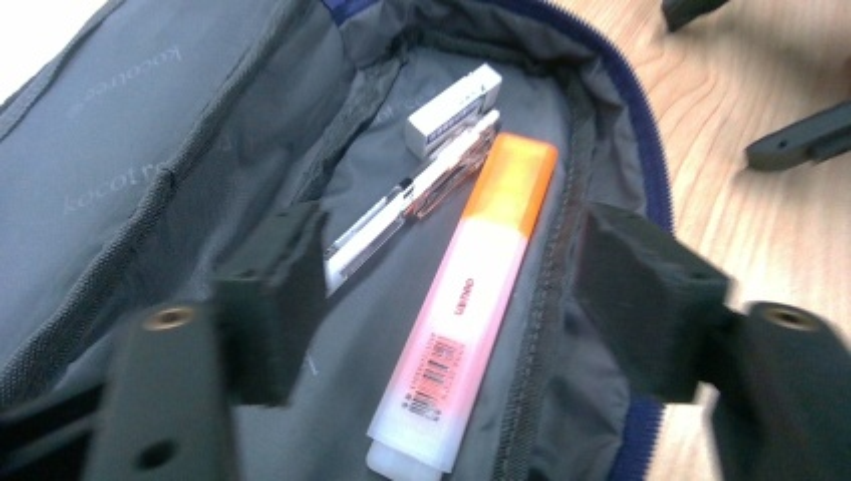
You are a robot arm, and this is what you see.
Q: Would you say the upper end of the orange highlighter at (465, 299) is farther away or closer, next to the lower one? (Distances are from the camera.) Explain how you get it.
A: Ends: upper (526, 137); lower (400, 474)
Axis, lower to upper (right, down, forward): x=0.37, y=-0.83, z=0.42
Result: farther away
